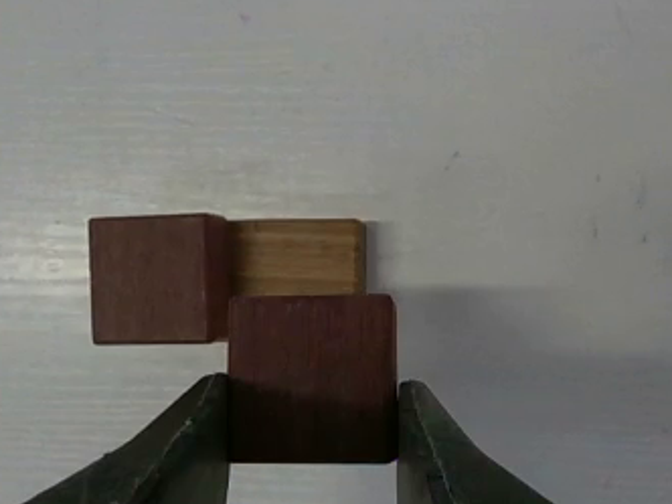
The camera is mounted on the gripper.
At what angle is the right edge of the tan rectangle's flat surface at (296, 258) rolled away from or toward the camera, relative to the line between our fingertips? 7° toward the camera
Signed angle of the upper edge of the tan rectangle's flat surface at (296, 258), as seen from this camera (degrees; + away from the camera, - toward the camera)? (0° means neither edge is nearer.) 2
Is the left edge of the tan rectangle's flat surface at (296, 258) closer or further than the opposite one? Further
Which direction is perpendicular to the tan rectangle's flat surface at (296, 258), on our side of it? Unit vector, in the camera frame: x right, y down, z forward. [-0.15, -0.04, -0.99]
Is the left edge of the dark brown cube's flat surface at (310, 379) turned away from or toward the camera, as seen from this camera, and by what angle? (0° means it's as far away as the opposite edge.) 6° away from the camera
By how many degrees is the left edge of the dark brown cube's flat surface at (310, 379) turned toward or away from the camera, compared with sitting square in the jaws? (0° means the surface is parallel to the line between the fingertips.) 3° away from the camera
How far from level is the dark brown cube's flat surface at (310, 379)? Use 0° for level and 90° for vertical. 7°
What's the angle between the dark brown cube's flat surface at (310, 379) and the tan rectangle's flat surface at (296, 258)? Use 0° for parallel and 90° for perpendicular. 5°
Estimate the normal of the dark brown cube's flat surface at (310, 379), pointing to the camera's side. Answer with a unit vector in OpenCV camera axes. [-0.07, -0.07, -1.00]
